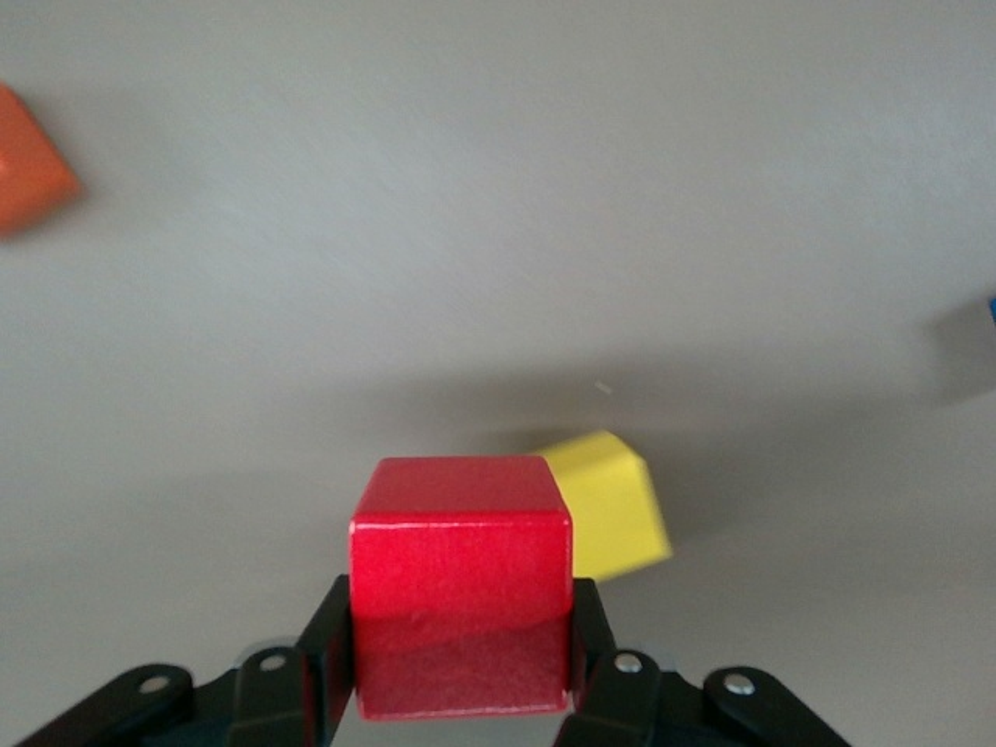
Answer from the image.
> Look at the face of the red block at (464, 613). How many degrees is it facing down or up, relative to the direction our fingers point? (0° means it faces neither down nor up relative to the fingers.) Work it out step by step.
Normal (right, down, forward): [0.00, 0.11, -0.99]
Fingers: [0.01, -0.08, 1.00]
Result: down by 2 degrees
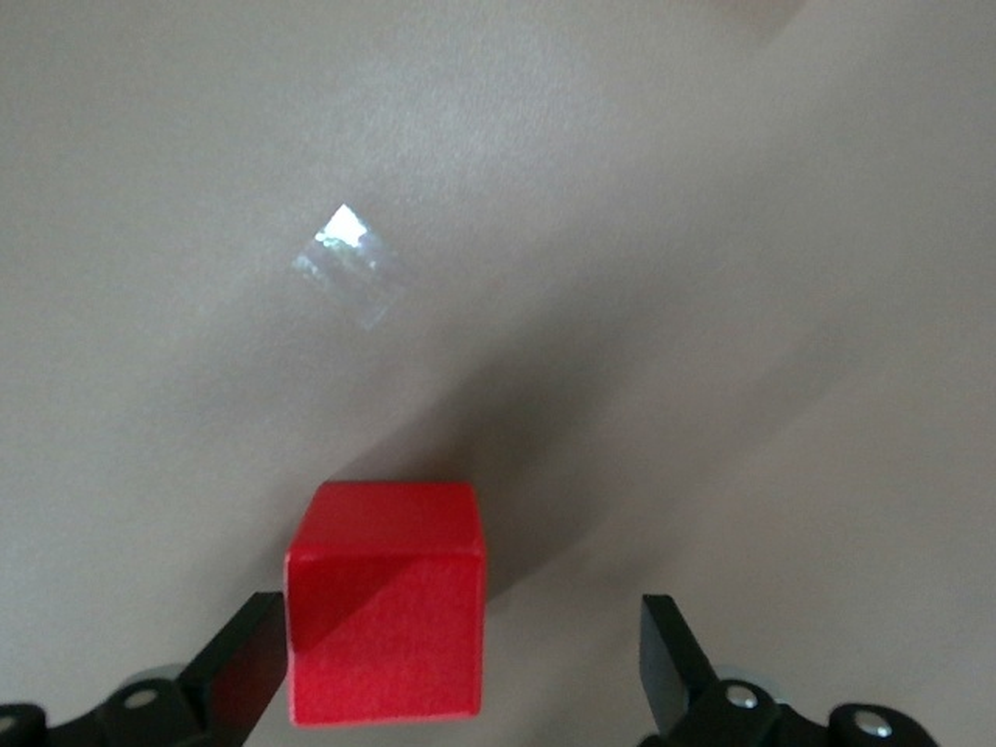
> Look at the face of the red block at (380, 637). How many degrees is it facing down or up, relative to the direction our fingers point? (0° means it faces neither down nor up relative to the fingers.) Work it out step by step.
Normal (right, down, forward): [0.14, 0.15, -0.98]
Fingers: [0.01, -0.08, 1.00]
Result: down by 4 degrees
